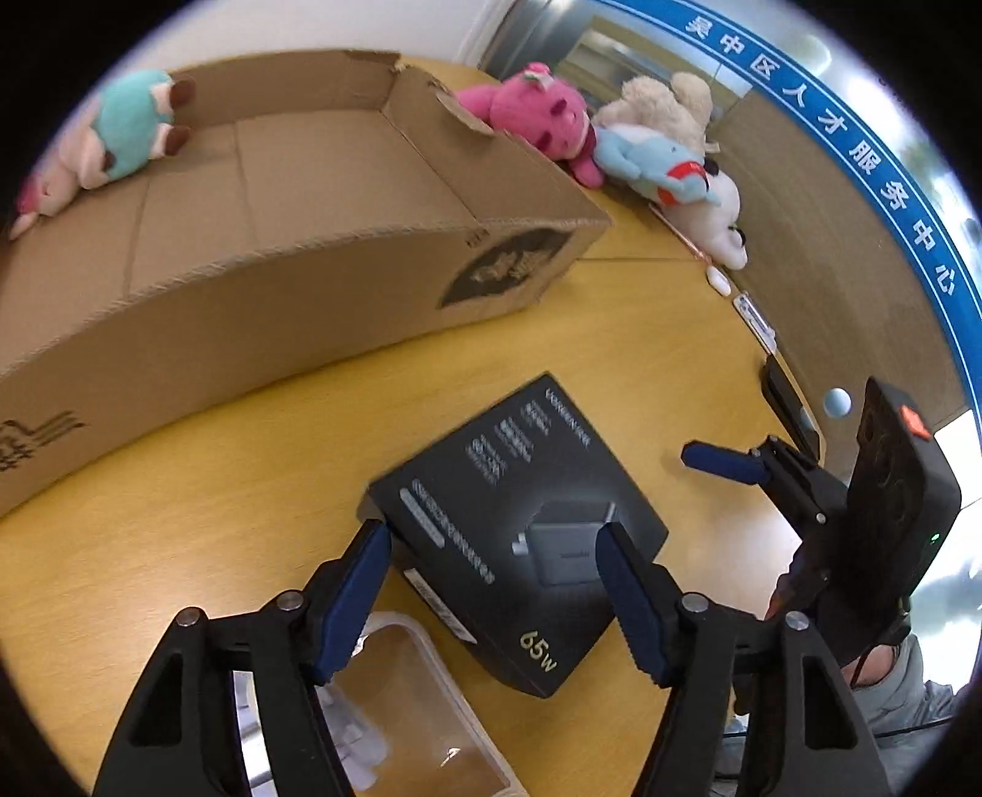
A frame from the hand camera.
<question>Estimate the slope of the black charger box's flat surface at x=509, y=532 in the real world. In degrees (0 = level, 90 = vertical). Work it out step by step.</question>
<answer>Normal (right, down, forward): (0.36, -0.45, -0.82)
Up: (0.41, -0.45, -0.79)
Result: 3°.</answer>
